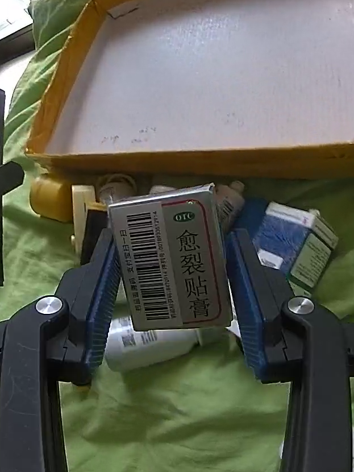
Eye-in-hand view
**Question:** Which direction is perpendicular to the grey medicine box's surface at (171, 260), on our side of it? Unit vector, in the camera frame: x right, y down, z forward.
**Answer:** x=-0.11, y=0.14, z=-0.98

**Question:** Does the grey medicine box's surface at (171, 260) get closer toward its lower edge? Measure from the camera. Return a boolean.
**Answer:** false

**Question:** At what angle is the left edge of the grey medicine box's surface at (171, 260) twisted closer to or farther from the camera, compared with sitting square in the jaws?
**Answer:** farther from the camera by 8°

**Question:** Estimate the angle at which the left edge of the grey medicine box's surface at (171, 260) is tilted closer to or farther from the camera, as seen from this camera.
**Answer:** farther from the camera by 7°

